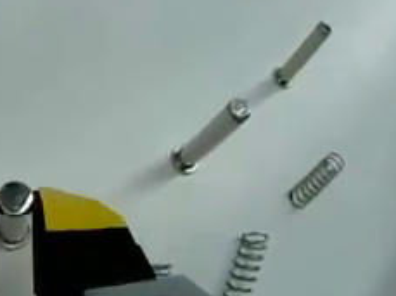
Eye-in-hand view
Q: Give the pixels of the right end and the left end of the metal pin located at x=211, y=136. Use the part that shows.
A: x=247, y=102 and x=174, y=168
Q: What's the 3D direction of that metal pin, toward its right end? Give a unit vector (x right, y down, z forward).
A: [0.47, -0.40, -0.79]
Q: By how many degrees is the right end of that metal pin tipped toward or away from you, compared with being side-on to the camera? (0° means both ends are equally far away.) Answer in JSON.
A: {"direction": "toward", "degrees": 51}
